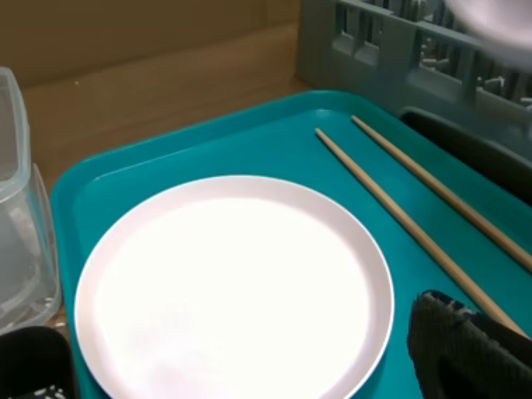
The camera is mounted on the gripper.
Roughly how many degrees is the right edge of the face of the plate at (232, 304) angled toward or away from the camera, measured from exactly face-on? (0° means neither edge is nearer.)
toward by 5 degrees
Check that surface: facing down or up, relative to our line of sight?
up
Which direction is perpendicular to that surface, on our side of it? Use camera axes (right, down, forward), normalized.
(-0.03, -0.74, -0.67)
